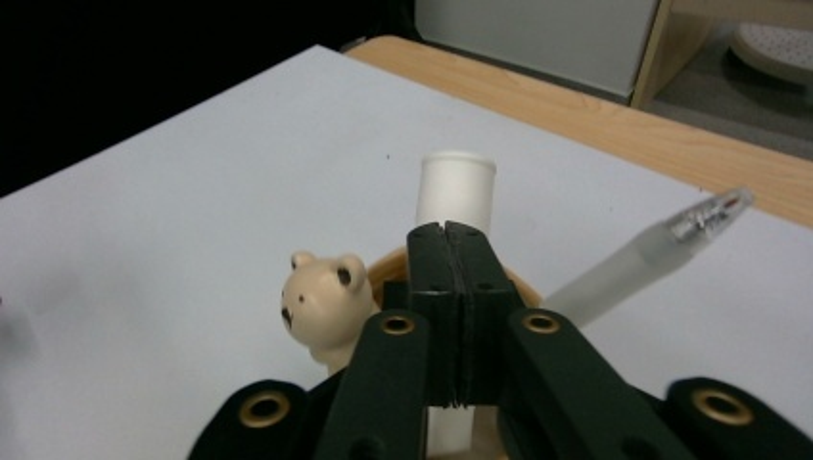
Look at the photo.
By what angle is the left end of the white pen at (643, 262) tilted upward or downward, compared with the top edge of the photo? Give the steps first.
Ends: left (553, 321); right (750, 192)
Result: 33 degrees down.
